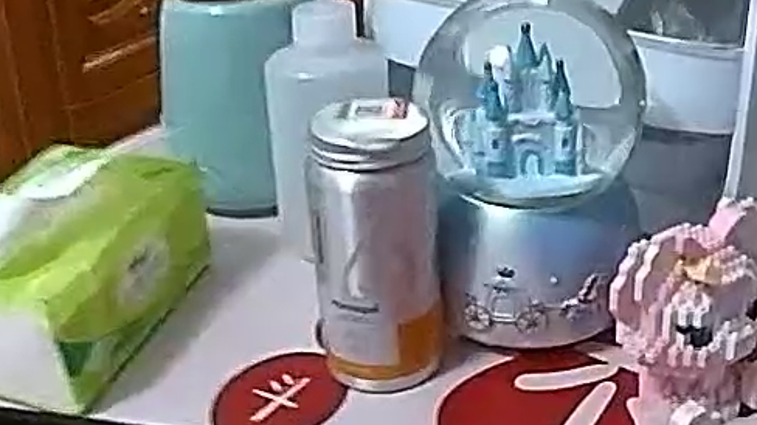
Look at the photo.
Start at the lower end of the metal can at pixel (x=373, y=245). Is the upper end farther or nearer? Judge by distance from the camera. nearer
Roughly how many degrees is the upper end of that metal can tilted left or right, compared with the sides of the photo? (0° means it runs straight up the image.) 2 degrees left
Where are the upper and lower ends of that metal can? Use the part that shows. (x=370, y=99) and (x=380, y=392)
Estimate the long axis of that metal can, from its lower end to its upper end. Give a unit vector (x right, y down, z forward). [-0.03, -0.91, -0.41]
